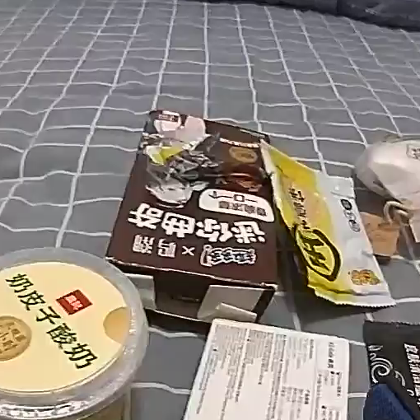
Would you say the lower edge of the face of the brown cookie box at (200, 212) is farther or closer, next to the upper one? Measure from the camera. Closer.
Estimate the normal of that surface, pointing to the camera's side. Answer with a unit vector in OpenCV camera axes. [0.16, -0.73, -0.66]
